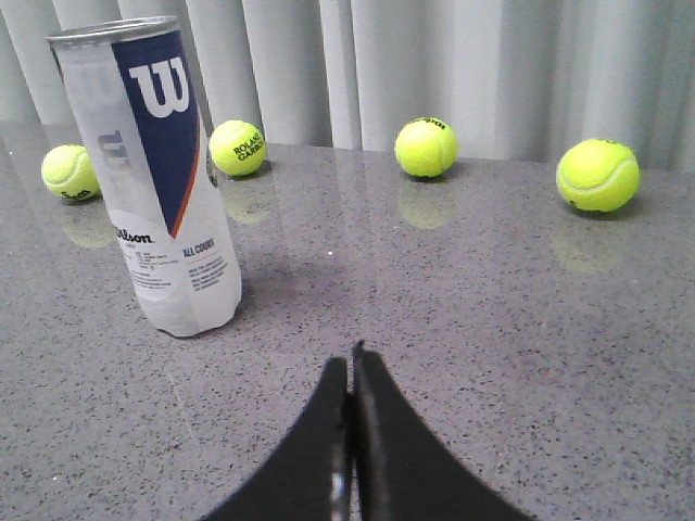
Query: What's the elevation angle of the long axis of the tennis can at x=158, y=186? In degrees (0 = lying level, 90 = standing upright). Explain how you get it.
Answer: Ends: upper x=108, y=22; lower x=202, y=332
Axis, lower to upper (right, down, forward): [-0.07, -0.81, -0.58]
Up: [-0.08, -0.86, -0.51]
Result: 85 degrees
